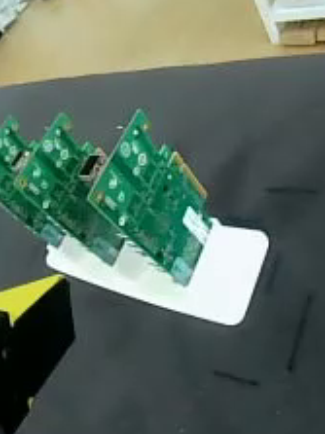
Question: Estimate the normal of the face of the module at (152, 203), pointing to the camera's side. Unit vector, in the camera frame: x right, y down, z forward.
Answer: (0.78, 0.11, -0.62)

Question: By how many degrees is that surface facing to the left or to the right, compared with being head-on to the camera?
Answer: 50° to the right

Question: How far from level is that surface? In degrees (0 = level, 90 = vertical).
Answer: 89°

